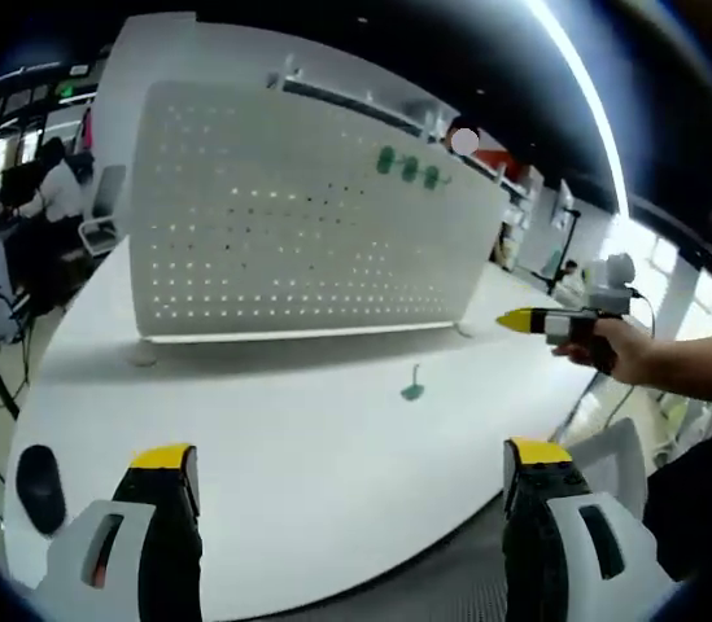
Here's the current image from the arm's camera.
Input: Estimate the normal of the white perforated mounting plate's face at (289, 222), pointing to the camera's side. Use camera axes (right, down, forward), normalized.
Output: (0.46, 0.51, -0.73)
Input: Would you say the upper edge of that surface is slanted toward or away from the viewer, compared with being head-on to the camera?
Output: toward the viewer
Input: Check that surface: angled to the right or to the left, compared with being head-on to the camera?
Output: to the right
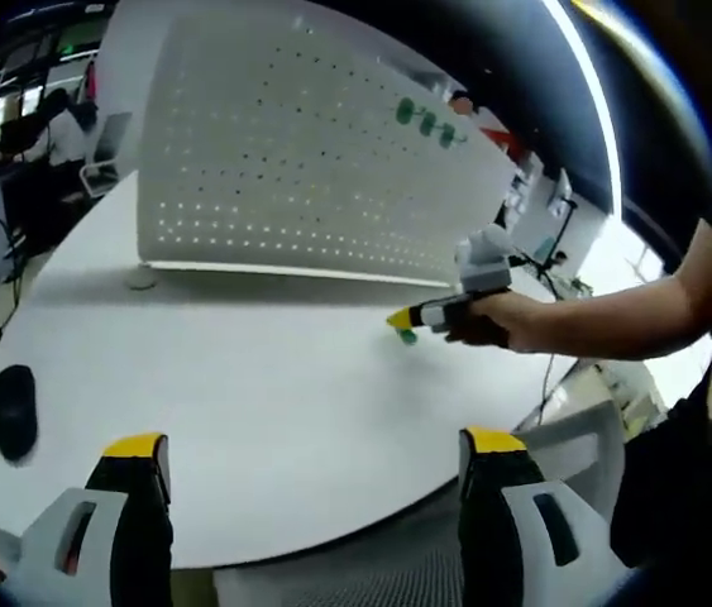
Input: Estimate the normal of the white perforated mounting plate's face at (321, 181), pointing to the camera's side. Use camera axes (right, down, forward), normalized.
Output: (0.43, 0.64, -0.64)
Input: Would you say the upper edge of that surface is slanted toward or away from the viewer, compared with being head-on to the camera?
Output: toward the viewer
